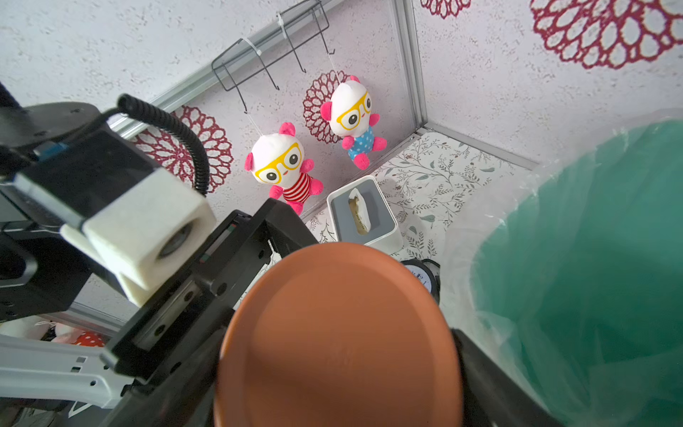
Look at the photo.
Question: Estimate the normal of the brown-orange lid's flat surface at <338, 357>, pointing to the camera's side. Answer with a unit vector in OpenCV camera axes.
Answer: (0.05, -0.50, -0.86)

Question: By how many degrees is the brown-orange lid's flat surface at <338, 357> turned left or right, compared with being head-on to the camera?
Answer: 2 deg right

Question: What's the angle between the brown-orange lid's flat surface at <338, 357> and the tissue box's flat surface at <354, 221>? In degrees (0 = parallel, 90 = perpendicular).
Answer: 31 deg

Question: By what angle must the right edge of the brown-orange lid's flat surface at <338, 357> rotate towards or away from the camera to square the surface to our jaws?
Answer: turn it 2 deg towards the camera

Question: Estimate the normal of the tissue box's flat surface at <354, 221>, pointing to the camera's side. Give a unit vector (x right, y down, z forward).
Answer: (-0.43, -0.62, -0.66)

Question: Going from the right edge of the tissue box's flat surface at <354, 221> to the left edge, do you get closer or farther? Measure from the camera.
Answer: farther

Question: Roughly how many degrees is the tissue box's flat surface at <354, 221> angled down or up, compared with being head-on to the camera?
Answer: 40 deg up

